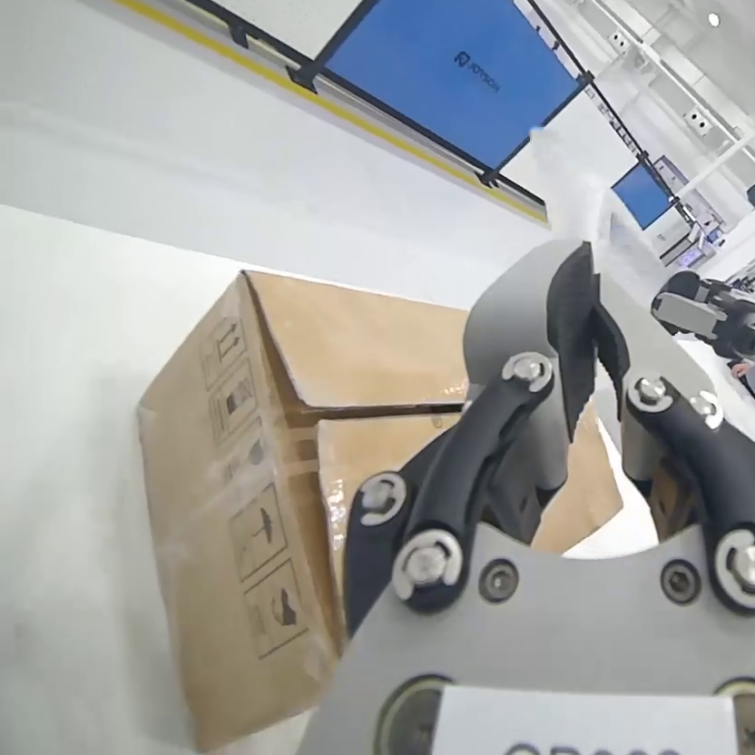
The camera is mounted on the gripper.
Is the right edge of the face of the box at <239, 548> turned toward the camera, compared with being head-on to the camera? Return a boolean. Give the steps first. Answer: Normal (right, down, forward): (-0.78, -0.03, -0.62)
Result: true
